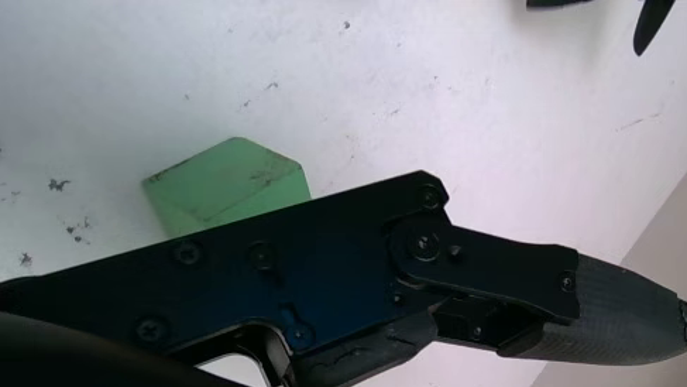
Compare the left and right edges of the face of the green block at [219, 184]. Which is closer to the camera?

the right edge

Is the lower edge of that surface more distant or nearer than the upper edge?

nearer

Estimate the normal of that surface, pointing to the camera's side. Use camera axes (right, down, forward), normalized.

x=-0.20, y=-0.82, z=-0.54

